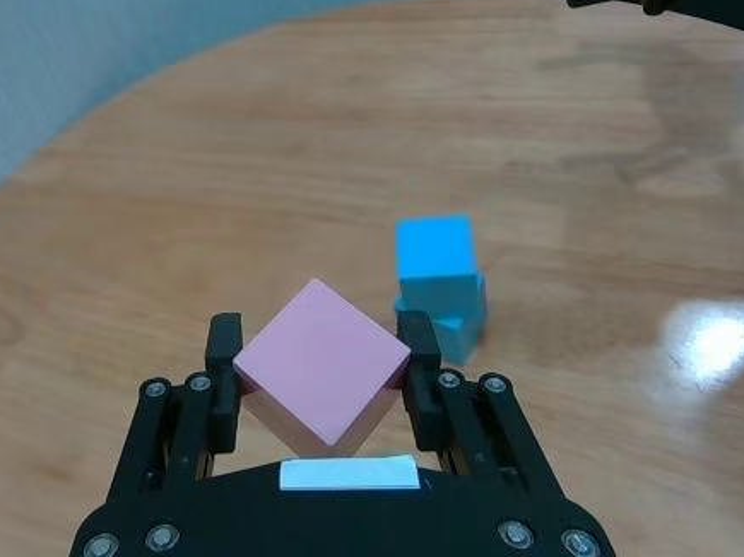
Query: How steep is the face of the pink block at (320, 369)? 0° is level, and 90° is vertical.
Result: 16°
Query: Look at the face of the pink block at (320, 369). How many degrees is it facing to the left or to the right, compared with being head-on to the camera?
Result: 2° right
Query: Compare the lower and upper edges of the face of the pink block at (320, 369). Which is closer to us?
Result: Lower
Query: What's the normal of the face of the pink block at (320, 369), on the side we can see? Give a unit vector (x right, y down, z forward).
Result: [0.10, -0.48, -0.87]
